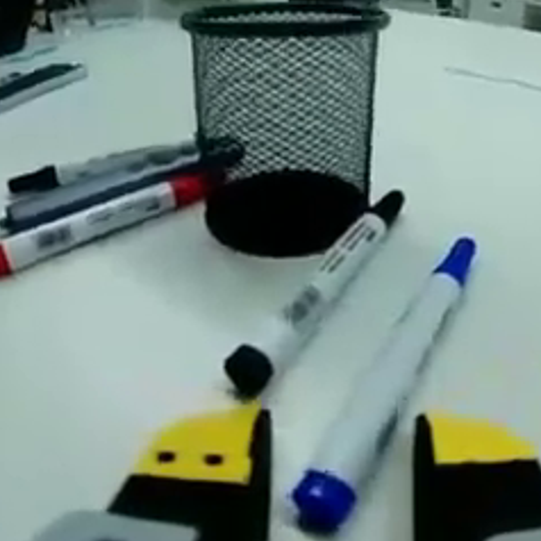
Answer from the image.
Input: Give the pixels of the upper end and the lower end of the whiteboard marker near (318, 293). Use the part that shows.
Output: (398, 191) and (237, 392)
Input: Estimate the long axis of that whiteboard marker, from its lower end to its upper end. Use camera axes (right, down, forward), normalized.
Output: x=0.53, y=-0.54, z=0.65
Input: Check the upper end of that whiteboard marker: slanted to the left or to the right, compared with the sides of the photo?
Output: to the right
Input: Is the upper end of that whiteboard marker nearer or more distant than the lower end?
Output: more distant
